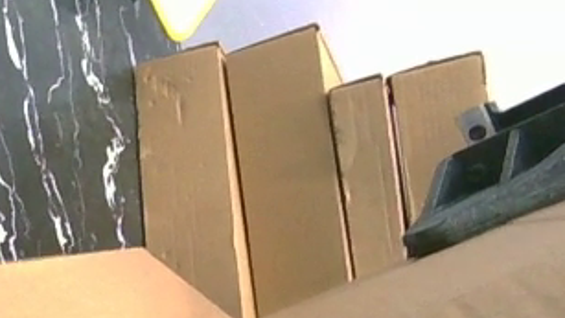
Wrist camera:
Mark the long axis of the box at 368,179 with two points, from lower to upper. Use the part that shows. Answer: 381,273 and 355,81
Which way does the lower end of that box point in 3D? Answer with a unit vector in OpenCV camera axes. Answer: x=0.18, y=0.98, z=-0.07
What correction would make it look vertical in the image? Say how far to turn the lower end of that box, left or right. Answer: turn it 8° left
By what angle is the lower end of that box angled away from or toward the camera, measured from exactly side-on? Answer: 1° toward the camera
